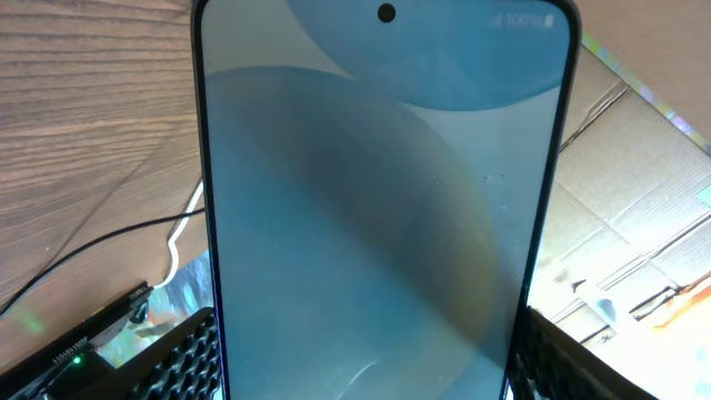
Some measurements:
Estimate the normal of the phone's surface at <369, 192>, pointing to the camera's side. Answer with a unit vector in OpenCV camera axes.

x=-0.03, y=0.29, z=-0.96

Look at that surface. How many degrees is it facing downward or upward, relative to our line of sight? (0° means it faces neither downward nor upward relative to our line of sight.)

16° down

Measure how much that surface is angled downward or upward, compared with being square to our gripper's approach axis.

9° up

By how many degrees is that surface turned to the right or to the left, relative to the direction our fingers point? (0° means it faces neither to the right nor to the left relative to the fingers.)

1° left

